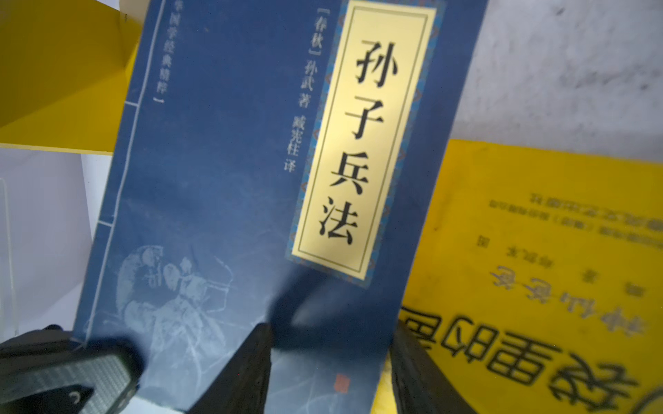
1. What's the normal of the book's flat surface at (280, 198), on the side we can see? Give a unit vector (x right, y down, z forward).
x=-0.16, y=0.06, z=-0.98
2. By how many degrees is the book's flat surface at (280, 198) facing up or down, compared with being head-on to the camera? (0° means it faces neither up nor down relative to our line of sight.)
2 deg down.
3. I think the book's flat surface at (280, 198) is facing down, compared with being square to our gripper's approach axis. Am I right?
Nope.
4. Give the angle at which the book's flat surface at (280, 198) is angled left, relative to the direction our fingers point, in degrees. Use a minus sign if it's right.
12
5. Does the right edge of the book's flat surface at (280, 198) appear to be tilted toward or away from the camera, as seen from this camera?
Toward.
